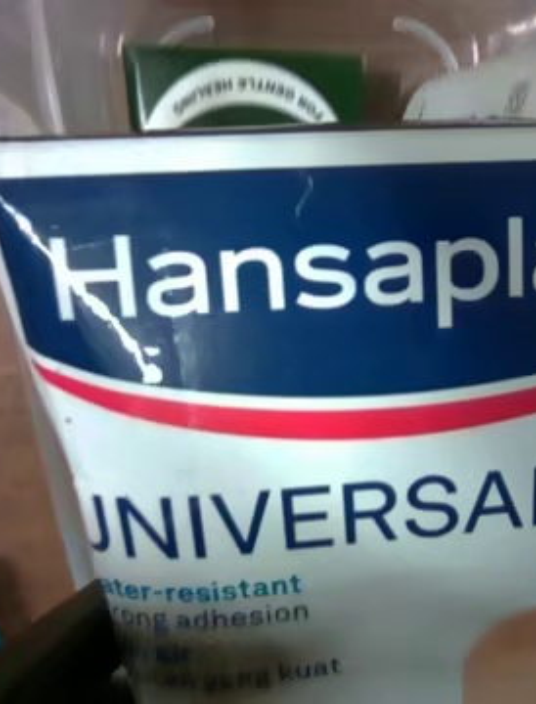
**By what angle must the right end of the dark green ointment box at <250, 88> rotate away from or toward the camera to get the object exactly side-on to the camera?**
Turn it 1° away from the camera

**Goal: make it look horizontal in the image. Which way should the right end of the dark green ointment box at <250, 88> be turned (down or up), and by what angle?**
Turn it 1° up

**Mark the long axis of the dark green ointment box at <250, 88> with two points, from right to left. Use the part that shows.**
<363, 91> and <128, 86>

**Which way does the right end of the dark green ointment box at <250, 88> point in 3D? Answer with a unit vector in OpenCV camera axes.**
x=1.00, y=-0.06, z=-0.02

